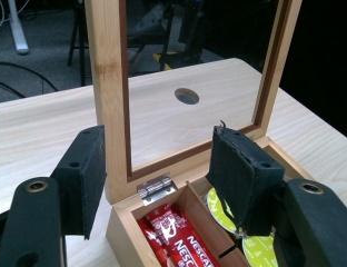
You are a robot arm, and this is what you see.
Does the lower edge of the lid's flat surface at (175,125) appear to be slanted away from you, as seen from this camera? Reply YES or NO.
YES
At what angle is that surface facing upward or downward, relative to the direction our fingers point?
7° downward
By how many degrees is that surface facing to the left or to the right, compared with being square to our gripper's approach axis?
36° to the right
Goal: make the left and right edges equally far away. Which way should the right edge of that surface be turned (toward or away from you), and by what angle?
turn it 46° toward me
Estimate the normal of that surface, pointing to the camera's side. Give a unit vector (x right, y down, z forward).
[0.68, 0.33, -0.65]
